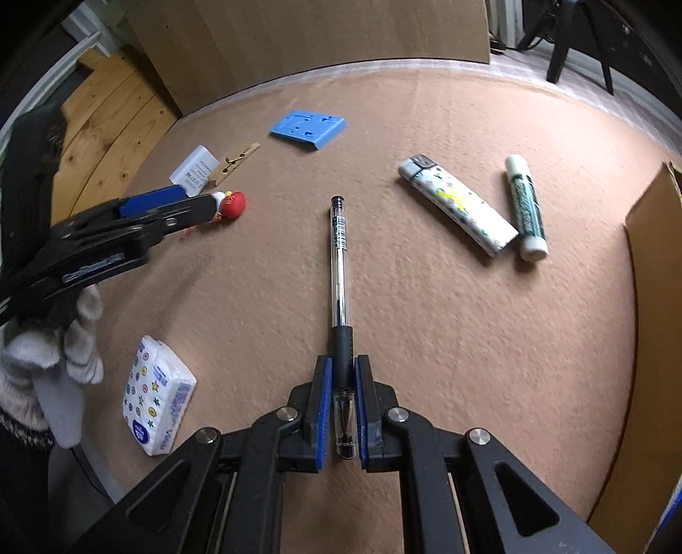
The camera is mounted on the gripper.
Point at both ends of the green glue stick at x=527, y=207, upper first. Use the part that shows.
x=513, y=154 and x=536, y=261
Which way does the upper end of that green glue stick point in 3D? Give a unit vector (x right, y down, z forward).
[0.17, -0.93, 0.33]
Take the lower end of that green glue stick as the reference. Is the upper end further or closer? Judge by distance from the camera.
further
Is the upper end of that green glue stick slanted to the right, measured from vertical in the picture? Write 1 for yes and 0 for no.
0
